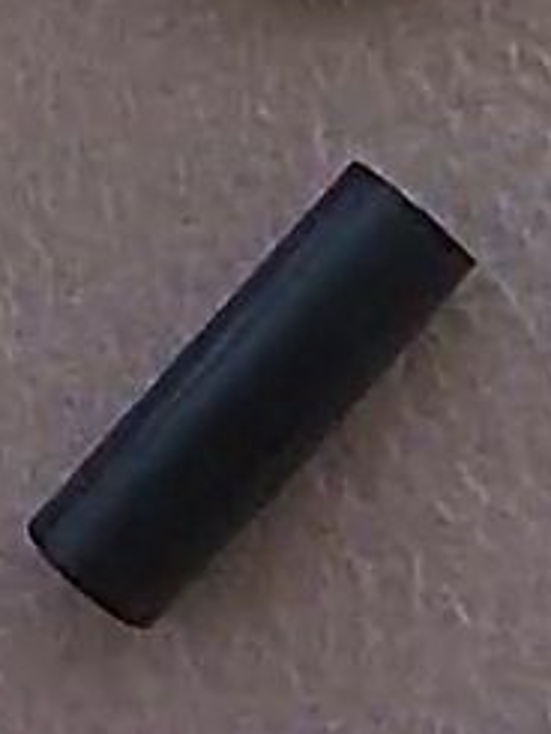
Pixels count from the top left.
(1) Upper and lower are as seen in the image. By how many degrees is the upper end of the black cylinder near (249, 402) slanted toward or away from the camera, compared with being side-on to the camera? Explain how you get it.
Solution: Ends: upper (424, 208); lower (72, 591)
Axis, lower to upper (right, down, forward): x=0.67, y=-0.74, z=-0.04
Result: 4 degrees toward
